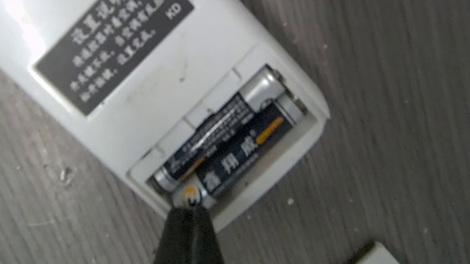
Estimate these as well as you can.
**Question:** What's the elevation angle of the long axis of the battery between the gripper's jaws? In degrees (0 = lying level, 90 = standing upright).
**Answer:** 8 degrees

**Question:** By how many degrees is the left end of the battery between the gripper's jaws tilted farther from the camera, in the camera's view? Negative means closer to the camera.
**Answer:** 3

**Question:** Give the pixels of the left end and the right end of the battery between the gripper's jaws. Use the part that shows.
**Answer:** 157,186 and 276,73

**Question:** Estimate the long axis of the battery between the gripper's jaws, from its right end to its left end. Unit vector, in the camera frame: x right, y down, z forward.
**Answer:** (-0.75, 0.66, 0.02)

